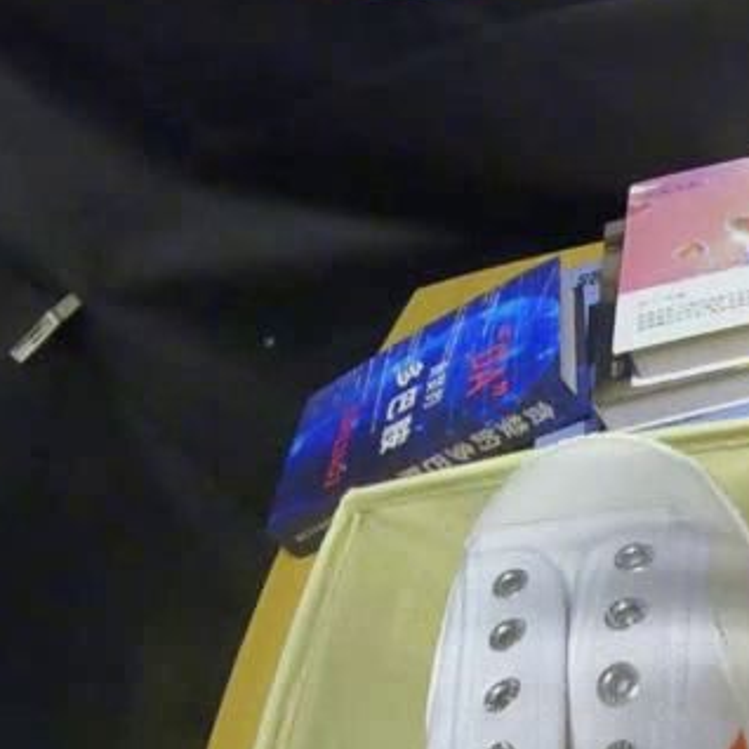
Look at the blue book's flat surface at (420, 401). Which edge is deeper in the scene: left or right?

left

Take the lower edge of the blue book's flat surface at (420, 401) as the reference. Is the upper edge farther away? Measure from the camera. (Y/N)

Y

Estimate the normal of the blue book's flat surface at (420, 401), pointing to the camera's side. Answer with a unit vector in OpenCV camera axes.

(-0.65, -0.64, -0.40)

